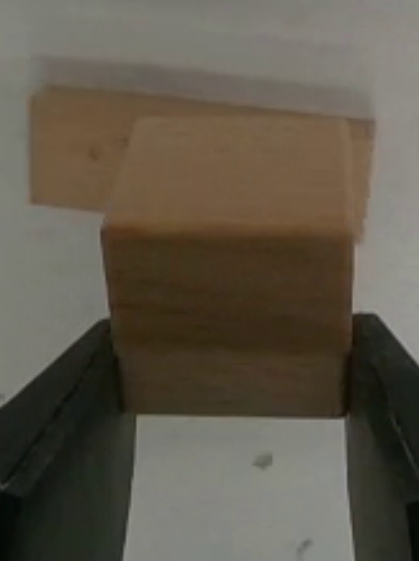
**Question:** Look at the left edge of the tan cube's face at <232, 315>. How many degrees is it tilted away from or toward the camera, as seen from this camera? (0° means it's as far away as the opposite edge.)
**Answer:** away from the camera by 6°

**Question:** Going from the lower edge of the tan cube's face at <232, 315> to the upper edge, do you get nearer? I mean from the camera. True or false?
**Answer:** true

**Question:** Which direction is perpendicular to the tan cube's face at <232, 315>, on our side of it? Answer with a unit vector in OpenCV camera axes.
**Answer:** x=-0.11, y=0.51, z=-0.85

